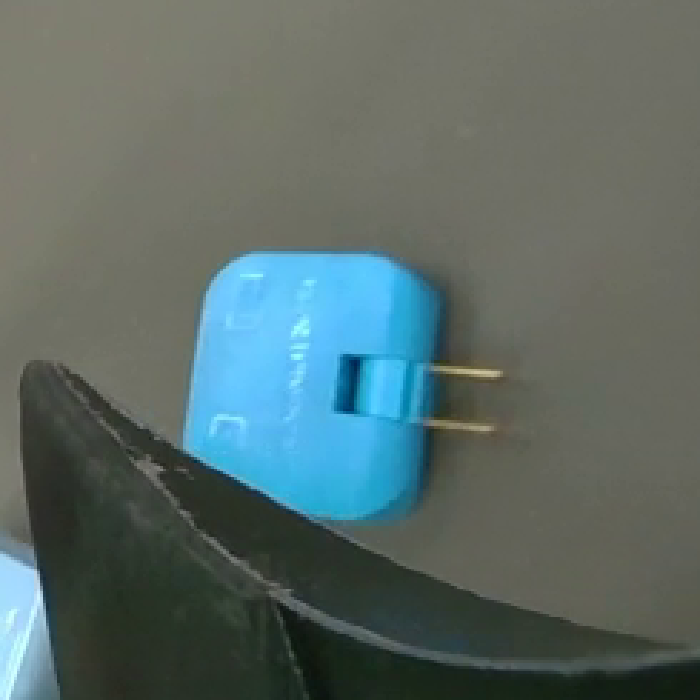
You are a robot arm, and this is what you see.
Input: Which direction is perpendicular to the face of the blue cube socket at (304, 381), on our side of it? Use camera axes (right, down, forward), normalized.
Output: (-0.37, -0.17, -0.91)
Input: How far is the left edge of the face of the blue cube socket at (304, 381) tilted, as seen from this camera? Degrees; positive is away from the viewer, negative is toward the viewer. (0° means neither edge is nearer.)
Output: 24
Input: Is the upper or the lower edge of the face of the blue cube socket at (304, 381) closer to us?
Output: lower
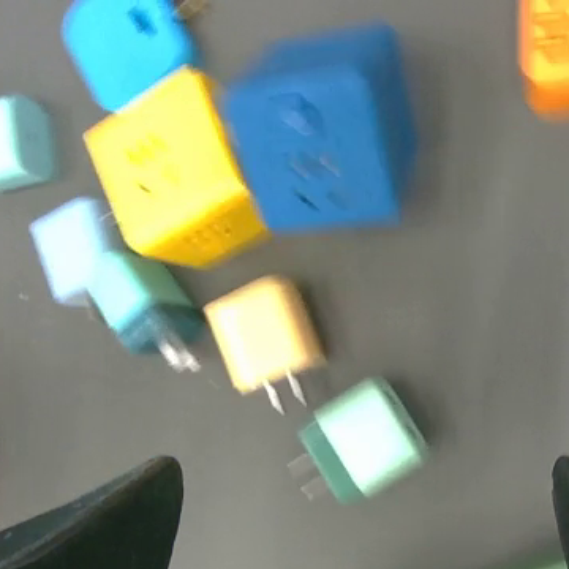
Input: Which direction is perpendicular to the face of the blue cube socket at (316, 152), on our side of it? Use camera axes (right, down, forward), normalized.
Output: (-0.26, 0.57, -0.78)
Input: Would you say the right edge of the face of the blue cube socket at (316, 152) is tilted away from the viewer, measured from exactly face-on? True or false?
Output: false
